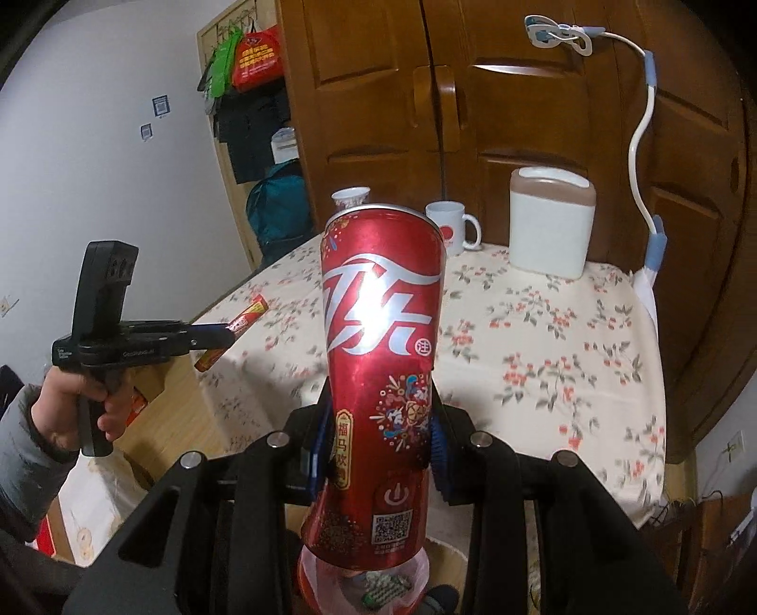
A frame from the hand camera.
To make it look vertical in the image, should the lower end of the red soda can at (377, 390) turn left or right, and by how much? Turn it 2 deg right
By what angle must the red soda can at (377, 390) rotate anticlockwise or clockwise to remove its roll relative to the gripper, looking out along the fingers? Turn it 2 deg anticlockwise
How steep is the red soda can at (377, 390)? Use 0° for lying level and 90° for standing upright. 40 deg
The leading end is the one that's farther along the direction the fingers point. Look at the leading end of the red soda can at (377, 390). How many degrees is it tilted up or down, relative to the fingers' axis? 63 deg up
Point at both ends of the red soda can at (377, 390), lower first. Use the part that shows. (372, 571) and (382, 204)
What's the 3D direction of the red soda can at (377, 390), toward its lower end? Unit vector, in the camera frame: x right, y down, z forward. [-0.02, 0.97, -0.24]
